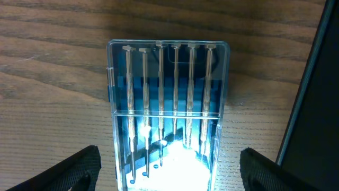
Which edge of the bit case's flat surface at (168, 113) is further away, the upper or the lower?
the lower edge
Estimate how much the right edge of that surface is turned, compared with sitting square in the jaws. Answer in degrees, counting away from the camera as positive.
-2
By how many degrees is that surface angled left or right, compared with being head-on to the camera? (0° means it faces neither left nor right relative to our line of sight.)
left by 3°
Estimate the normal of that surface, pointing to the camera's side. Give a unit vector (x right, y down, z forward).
x=-0.04, y=0.30, z=-0.95
